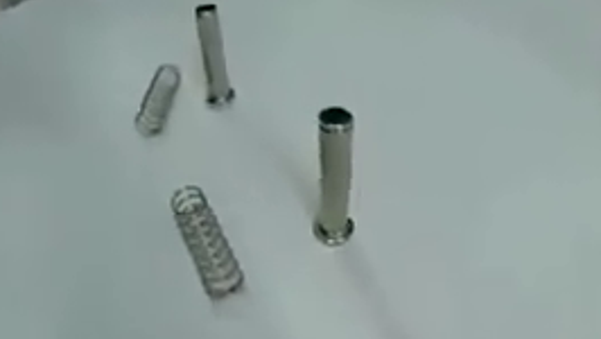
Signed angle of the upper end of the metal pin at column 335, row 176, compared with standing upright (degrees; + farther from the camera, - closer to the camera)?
0
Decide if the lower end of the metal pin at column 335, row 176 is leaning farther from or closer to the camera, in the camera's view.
farther
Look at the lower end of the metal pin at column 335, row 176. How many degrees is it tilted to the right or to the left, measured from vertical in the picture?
left by 1 degree
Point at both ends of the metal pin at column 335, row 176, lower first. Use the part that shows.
column 333, row 245 and column 337, row 107
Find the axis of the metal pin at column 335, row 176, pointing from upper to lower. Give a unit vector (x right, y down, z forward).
(0.04, 0.74, 0.67)
